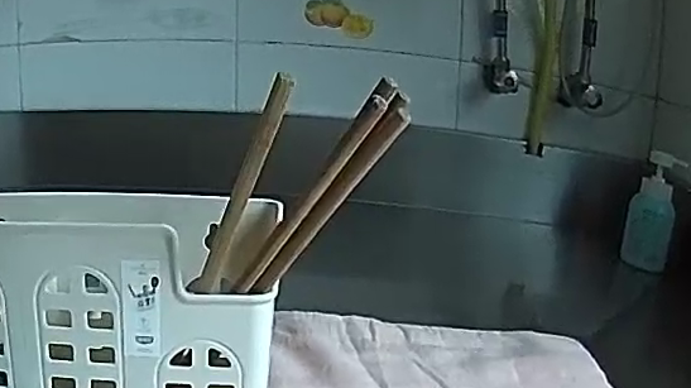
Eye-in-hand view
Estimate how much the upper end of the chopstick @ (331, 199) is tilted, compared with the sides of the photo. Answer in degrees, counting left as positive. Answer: -39
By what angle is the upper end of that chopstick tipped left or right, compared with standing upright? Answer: Right by 31°
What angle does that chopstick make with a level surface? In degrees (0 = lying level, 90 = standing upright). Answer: 54°
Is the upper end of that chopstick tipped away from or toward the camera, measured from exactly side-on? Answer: Toward
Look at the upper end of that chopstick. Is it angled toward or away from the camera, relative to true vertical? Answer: Toward
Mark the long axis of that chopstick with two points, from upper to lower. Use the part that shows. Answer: (410, 101) and (252, 297)
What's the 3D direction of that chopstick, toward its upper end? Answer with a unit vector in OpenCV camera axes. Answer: x=0.55, y=-0.67, z=-0.51
